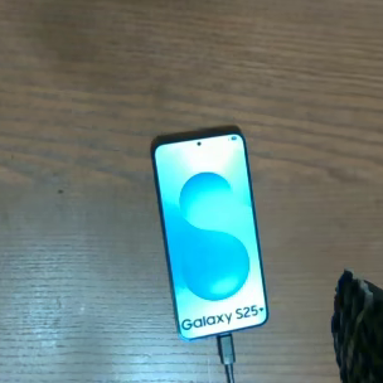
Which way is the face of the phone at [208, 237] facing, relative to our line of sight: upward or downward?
downward
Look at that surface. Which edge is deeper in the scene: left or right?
the right edge
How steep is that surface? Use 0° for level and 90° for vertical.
2 degrees
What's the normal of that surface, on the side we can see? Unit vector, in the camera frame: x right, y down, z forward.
x=0.20, y=0.09, z=-0.97
